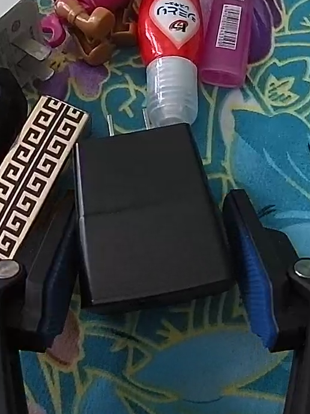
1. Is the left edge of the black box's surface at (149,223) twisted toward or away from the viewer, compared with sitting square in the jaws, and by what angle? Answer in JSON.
{"direction": "away", "degrees": 4}
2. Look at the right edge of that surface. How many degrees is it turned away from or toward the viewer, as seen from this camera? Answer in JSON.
{"direction": "toward", "degrees": 5}
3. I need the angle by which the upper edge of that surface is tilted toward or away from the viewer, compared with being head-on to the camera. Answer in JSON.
{"direction": "away", "degrees": 19}
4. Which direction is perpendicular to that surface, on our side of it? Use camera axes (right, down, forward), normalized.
x=-0.06, y=-0.37, z=-0.93
